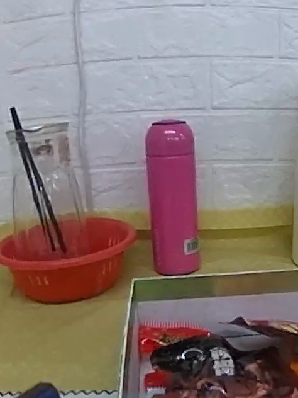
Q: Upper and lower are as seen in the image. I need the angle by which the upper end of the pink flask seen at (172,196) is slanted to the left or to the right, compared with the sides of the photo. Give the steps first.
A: Ends: upper (171,119); lower (175,274)
Result: to the left by 2 degrees
